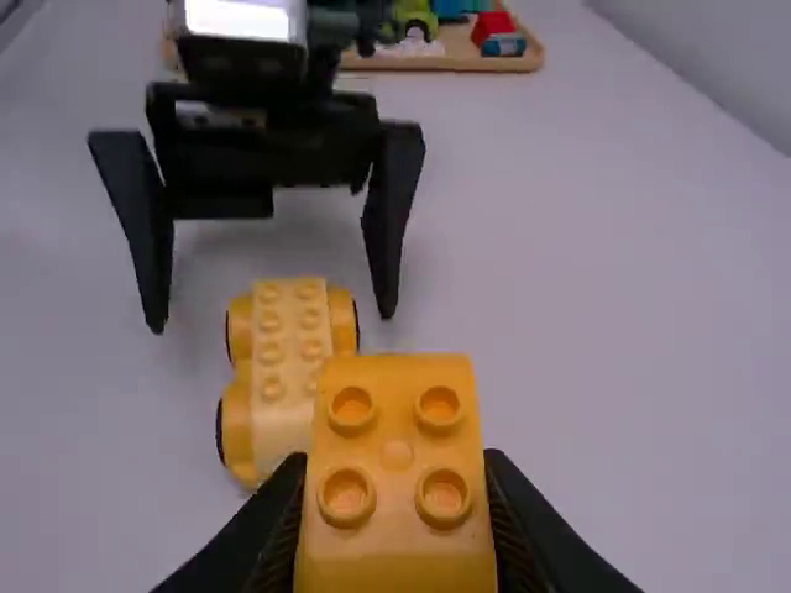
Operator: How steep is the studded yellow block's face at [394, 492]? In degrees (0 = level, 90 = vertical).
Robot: 5°
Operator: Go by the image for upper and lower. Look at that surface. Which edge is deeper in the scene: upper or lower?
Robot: upper
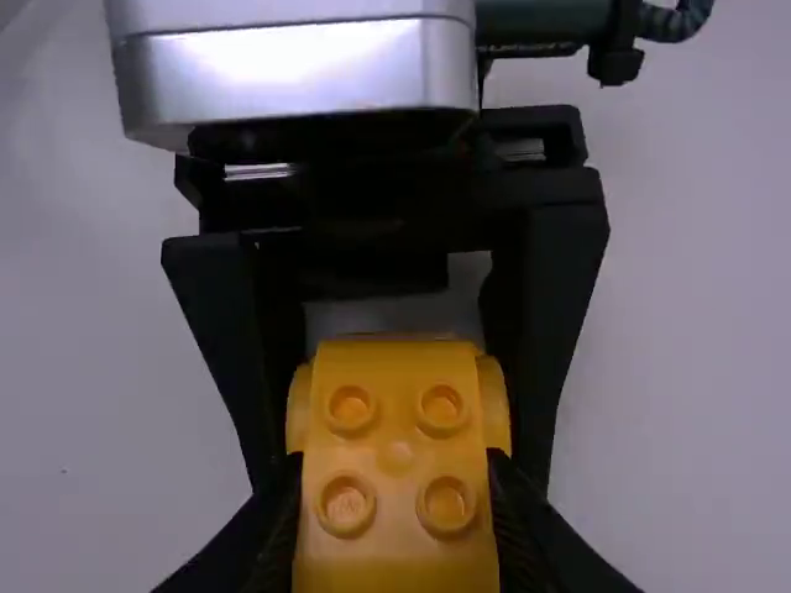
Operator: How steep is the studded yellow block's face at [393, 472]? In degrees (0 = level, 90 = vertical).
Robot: 5°
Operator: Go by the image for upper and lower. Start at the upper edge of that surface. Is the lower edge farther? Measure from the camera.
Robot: no
